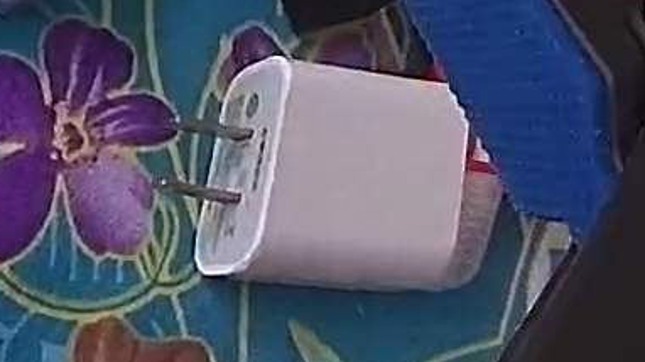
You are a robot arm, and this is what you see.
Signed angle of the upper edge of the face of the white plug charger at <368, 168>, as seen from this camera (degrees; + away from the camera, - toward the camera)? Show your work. Normal (right, down, forward): (0.50, -0.09, -0.86)
Result: 7
